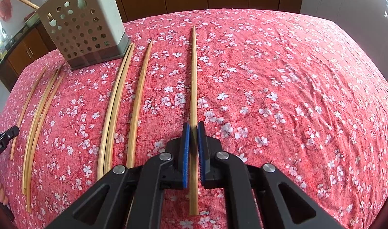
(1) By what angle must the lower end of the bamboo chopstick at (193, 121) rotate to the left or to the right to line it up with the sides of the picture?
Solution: 0°
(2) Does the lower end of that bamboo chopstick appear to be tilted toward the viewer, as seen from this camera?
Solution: yes
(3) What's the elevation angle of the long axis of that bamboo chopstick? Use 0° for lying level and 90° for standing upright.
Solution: 0°
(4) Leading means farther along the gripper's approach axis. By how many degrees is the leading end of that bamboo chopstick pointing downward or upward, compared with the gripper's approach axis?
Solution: up by 35°
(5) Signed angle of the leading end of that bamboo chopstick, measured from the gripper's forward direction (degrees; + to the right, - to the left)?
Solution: 0
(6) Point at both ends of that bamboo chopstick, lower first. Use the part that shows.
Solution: (193, 215) and (194, 25)
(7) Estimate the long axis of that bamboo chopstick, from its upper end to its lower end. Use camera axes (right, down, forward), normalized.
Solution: (0.00, 0.86, -0.50)
